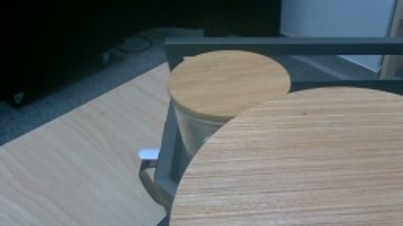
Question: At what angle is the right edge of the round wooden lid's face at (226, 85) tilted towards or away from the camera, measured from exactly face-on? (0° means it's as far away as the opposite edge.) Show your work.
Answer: Normal (right, down, forward): x=-0.11, y=-0.80, z=-0.58
Result: towards by 6 degrees

